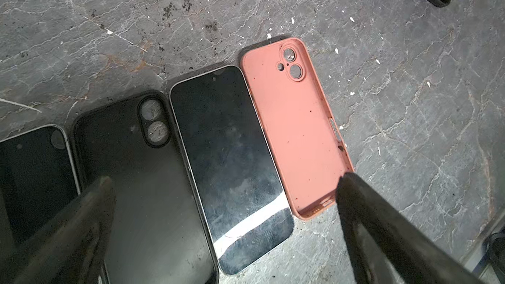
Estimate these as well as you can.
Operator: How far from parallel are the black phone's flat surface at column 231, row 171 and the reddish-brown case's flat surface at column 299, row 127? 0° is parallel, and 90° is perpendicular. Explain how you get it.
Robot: Normal (right, down, forward): x=0.38, y=0.02, z=-0.92
Other normal: x=0.37, y=0.01, z=-0.93
Result: 1°
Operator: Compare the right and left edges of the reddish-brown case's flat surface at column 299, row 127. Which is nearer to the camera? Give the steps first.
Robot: Normal (right, down, forward): x=0.37, y=0.01, z=-0.93
Result: Left
